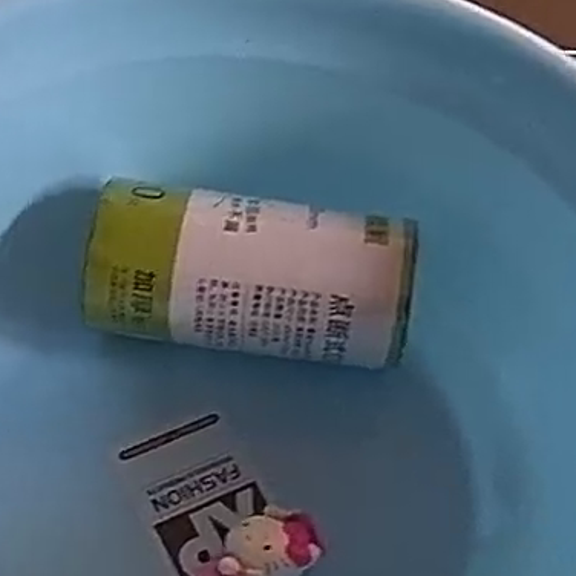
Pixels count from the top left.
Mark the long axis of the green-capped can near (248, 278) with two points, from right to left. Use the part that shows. (411, 301) and (86, 252)
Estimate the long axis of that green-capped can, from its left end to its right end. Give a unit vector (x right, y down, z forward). x=0.99, y=0.15, z=-0.05
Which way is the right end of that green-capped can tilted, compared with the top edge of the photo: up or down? down
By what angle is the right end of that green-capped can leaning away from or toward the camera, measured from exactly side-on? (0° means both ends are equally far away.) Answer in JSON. {"direction": "toward", "degrees": 5}
